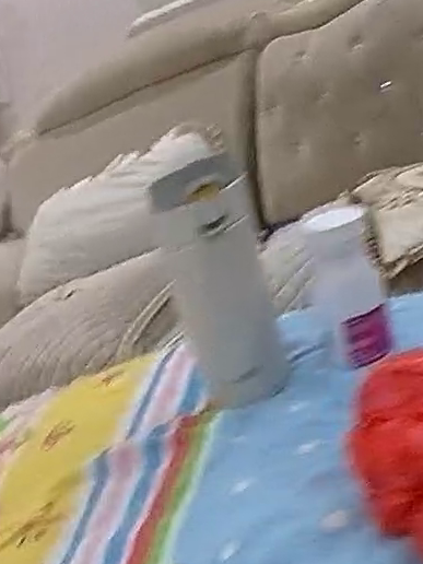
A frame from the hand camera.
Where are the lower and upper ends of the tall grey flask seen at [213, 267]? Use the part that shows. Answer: [255, 402] and [183, 132]
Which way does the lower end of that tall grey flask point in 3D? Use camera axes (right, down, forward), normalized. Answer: (0.32, 0.89, 0.32)
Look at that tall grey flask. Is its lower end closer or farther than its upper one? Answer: farther
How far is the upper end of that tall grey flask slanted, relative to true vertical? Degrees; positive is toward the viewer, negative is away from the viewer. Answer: 4
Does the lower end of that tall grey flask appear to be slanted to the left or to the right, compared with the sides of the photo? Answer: to the right
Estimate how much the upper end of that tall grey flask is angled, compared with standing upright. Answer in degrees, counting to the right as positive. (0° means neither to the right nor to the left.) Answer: -1
